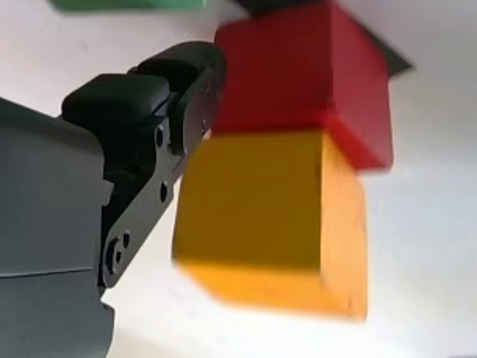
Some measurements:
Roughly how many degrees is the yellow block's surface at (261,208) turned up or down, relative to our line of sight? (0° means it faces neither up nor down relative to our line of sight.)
21° up
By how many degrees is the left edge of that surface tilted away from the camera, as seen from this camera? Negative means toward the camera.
22
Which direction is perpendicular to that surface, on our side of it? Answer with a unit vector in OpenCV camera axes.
(-0.38, -0.37, -0.85)
